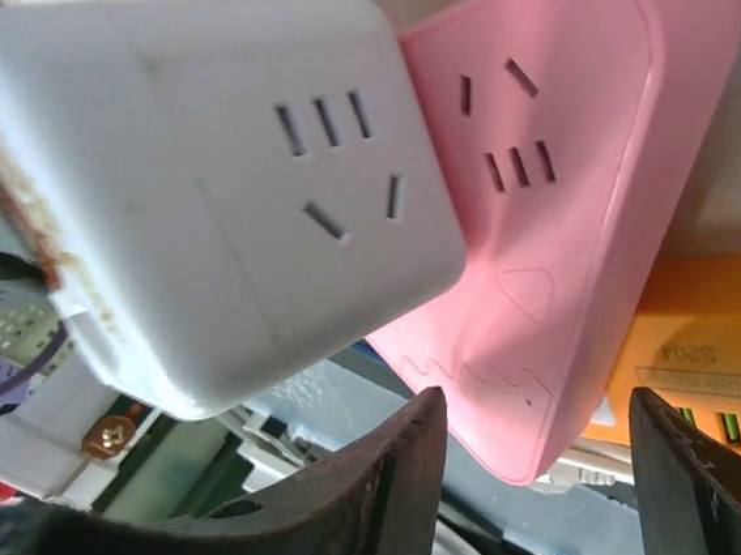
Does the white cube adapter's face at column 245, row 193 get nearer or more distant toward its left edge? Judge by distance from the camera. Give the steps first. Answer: Normal (right, down, forward): x=0.56, y=-0.03, z=-0.83
Result: Nearer.
